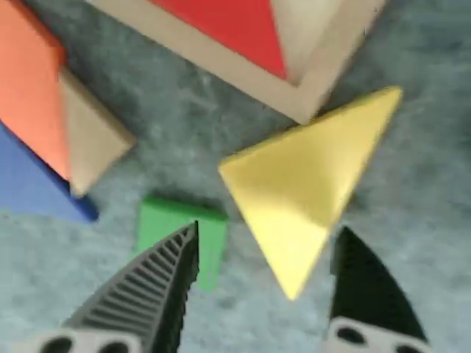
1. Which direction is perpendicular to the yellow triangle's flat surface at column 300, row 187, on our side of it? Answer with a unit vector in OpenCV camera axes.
(-0.05, 0.41, -0.91)
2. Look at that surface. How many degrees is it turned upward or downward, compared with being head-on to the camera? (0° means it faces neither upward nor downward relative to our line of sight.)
Down by 26°.
